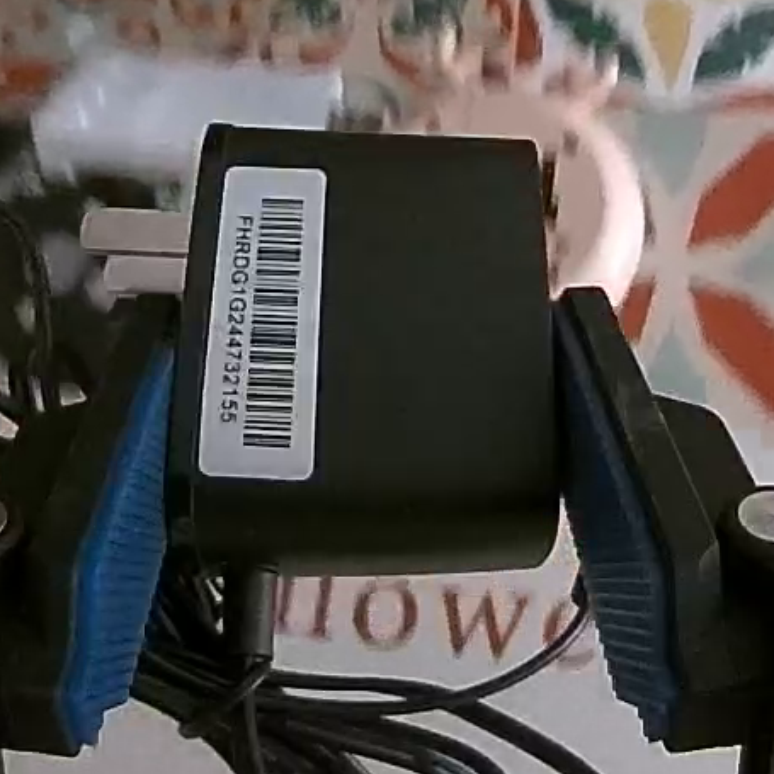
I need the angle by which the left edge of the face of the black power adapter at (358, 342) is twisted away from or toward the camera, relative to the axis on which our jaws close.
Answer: 2 degrees toward
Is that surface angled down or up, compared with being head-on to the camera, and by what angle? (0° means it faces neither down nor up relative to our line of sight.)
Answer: 23 degrees up
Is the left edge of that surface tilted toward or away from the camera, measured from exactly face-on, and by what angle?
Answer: 2 degrees toward
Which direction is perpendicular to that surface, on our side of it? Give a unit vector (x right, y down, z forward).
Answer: x=0.05, y=-0.34, z=-0.94
